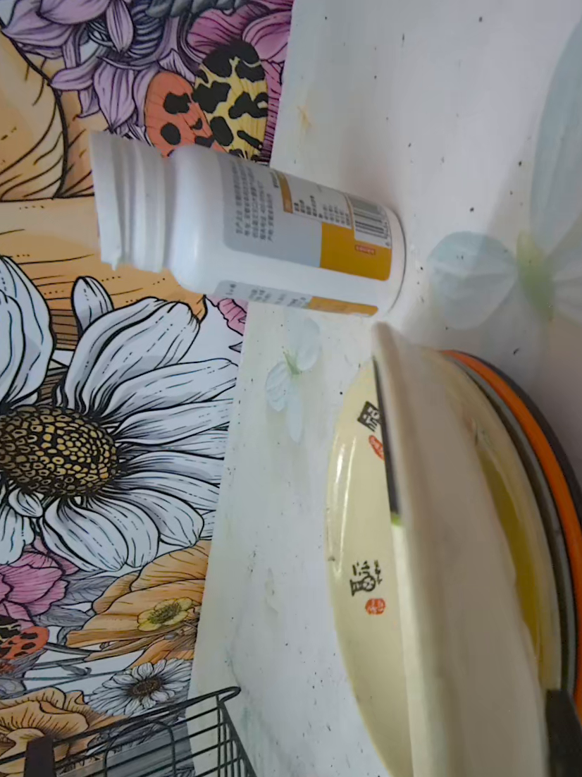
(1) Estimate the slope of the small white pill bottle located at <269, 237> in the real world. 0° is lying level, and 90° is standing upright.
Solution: 85 degrees.
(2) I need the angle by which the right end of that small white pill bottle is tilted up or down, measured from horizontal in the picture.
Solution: Down by 12 degrees.
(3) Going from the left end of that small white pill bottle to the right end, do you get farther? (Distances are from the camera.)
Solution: Yep.
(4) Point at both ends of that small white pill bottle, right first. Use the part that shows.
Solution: <404, 265> and <91, 200>
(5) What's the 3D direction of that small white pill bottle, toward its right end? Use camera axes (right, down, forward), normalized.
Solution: [0.98, 0.01, 0.22]
